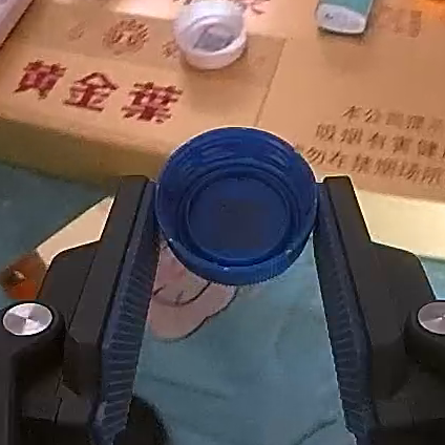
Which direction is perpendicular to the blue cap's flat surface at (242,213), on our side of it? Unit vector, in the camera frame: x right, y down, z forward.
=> [-0.16, -0.16, -0.97]
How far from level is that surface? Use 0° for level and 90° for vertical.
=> 23 degrees.
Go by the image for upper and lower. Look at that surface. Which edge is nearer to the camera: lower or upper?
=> Lower.
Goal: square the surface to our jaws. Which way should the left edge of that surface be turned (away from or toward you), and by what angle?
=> Turn it toward me by 8 degrees.
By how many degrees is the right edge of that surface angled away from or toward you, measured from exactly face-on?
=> Toward by 8 degrees.
